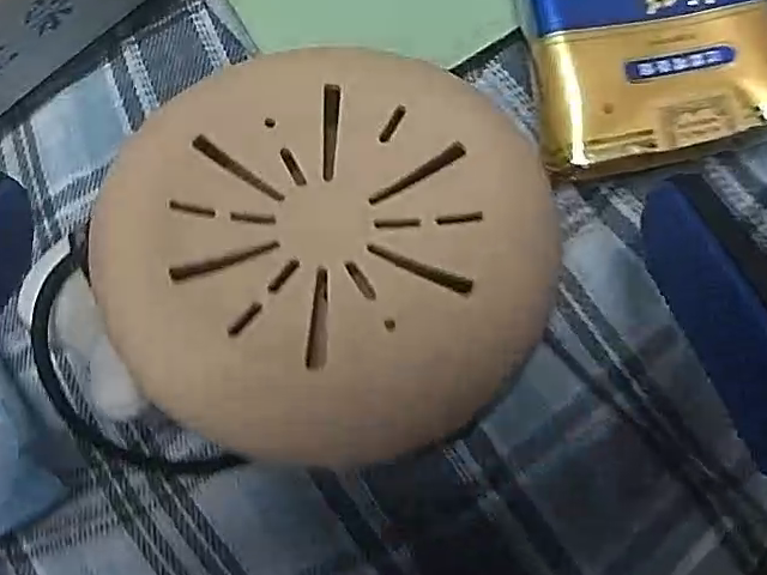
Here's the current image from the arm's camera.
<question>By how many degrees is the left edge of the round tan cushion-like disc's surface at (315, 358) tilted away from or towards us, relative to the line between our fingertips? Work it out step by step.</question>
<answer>Normal (right, down, forward): x=0.05, y=-0.36, z=-0.93
Line between the fingertips: x=1.00, y=-0.01, z=0.08
Result: 1° away from us</answer>
